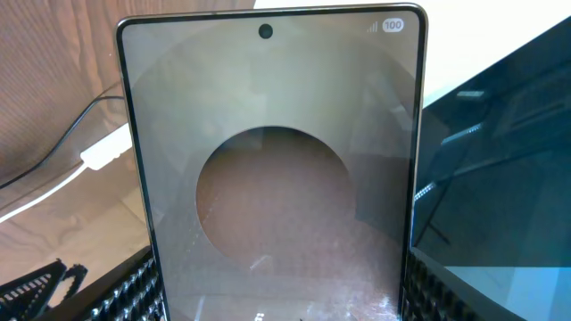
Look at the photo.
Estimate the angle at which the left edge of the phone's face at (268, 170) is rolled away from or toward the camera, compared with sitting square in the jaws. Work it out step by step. Normal (right, down, forward): x=-0.05, y=0.26, z=-0.96
Line between the fingertips: x=1.00, y=0.01, z=-0.01
Result: 2 degrees away
